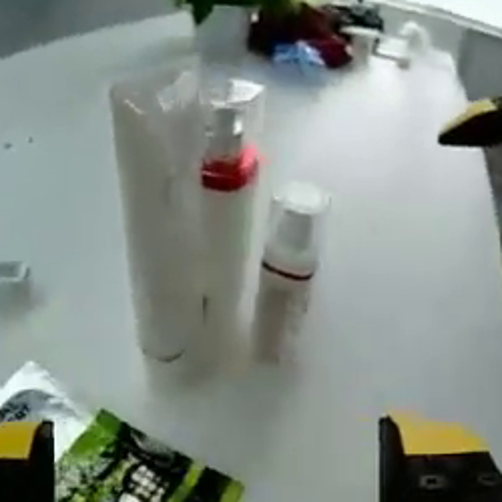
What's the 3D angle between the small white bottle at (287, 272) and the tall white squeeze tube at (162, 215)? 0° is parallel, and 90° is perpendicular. 5 degrees
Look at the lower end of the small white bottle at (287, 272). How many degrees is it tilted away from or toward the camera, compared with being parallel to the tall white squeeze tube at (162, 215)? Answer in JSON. {"direction": "toward", "degrees": 5}
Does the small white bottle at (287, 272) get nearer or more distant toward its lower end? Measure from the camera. More distant
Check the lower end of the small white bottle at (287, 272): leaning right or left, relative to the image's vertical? Left
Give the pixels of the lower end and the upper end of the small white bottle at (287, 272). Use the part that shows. (267, 360) and (304, 183)
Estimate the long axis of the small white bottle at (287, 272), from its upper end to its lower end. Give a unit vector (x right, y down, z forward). [-0.12, 0.84, 0.53]
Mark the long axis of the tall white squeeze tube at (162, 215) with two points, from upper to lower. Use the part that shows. (158, 69) and (169, 360)
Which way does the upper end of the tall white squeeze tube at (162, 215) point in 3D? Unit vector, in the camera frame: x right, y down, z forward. [0.09, -0.79, -0.60]
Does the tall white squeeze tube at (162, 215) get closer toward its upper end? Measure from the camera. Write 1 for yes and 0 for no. 1
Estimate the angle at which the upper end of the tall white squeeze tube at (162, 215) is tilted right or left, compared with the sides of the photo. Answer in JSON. {"direction": "left", "degrees": 2}
